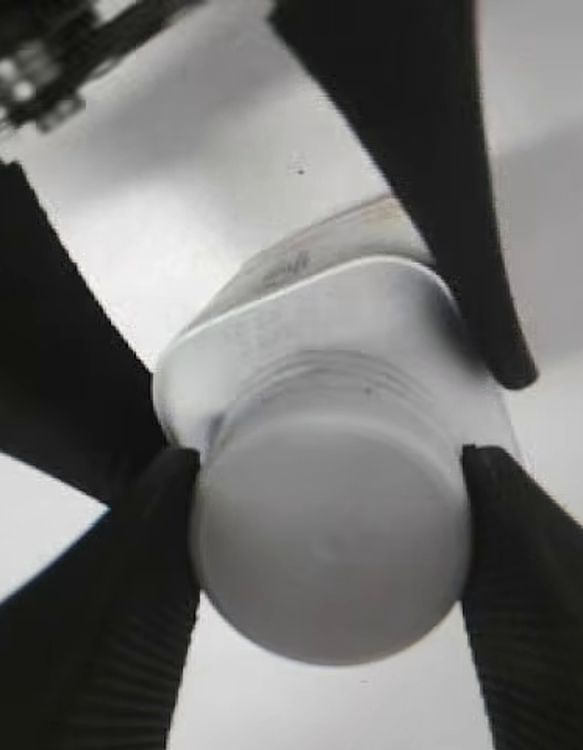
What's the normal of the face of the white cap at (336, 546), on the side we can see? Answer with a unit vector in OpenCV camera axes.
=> (-0.17, 0.32, -0.93)
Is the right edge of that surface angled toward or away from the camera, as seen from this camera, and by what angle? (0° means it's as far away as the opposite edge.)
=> Toward the camera by 7 degrees
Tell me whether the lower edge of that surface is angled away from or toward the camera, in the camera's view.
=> Away from the camera
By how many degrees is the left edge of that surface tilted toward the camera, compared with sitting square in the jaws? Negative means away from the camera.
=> -8
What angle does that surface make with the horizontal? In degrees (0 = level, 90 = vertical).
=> 2 degrees
